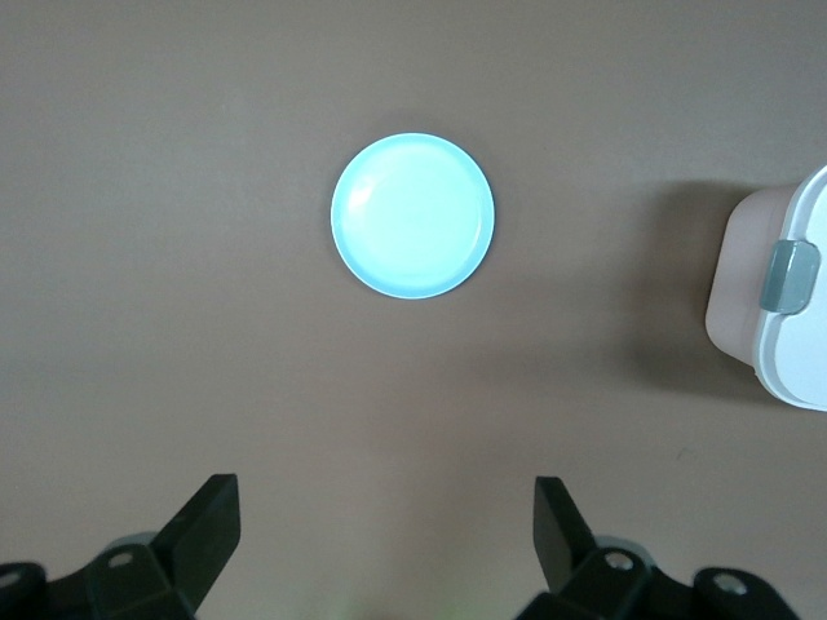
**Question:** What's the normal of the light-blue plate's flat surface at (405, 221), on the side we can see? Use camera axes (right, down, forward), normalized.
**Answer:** x=-0.01, y=0.16, z=-0.99

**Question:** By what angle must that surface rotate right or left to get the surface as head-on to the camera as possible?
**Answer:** Turn it right by 2 degrees.

